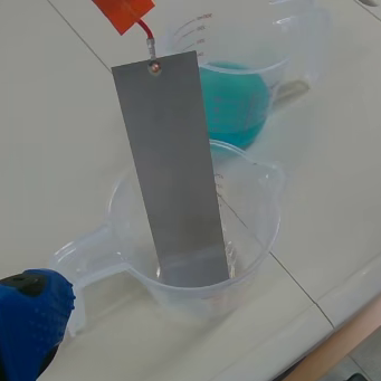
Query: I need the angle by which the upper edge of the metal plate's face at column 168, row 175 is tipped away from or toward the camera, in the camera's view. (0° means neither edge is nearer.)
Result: 22° toward.
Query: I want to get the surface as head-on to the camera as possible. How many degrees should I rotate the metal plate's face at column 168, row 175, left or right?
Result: Turn it 6° left.
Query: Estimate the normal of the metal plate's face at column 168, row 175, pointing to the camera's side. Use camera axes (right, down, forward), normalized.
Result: (0.14, 0.41, -0.90)
